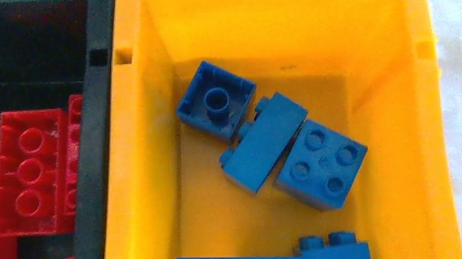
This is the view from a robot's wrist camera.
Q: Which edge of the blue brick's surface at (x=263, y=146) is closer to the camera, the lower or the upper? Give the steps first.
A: Normal (right, down, forward): x=-0.04, y=-0.27, z=-0.96
Result: The lower edge
